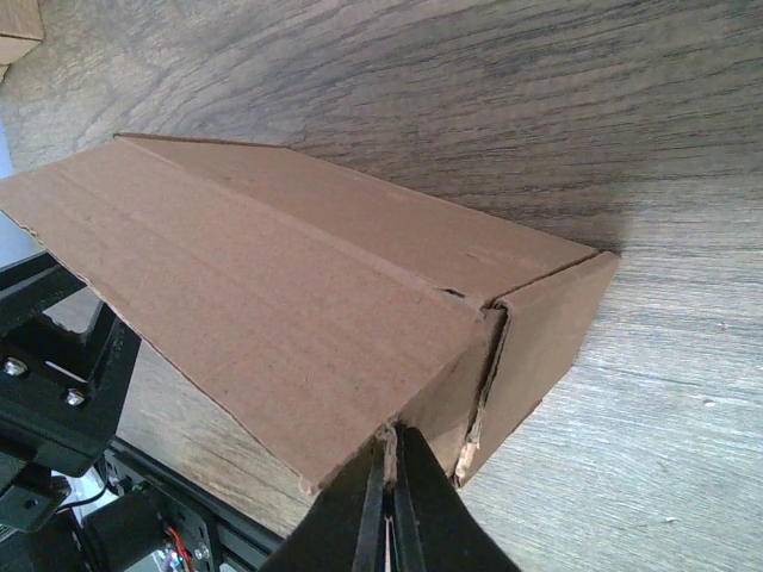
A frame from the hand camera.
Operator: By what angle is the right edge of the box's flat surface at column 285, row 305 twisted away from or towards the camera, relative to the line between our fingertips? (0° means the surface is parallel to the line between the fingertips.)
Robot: Towards by 1°
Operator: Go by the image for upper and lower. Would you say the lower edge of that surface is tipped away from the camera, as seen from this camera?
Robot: No
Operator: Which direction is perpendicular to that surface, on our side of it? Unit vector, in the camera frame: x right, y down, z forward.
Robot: (-0.03, -0.78, -0.63)
